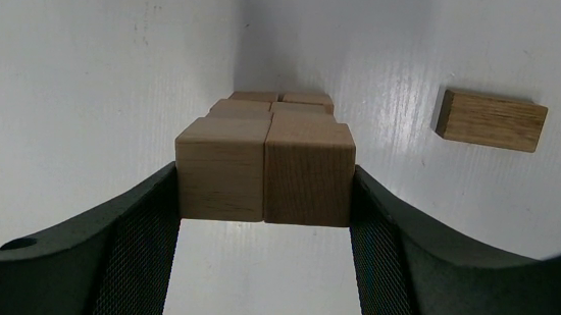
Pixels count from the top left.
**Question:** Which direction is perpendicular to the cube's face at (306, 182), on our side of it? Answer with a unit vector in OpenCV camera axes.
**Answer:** x=-0.05, y=0.29, z=-0.96

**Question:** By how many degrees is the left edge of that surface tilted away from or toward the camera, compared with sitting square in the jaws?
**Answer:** 2° away

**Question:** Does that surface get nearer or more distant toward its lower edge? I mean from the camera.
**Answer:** More distant

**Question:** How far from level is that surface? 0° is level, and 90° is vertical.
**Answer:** 2°

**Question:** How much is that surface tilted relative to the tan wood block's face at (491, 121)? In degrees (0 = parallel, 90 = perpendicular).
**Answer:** 2°

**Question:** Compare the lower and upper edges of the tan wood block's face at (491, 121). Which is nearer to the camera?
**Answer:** Upper

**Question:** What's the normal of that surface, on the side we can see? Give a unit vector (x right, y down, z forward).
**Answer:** x=-0.05, y=0.32, z=-0.95

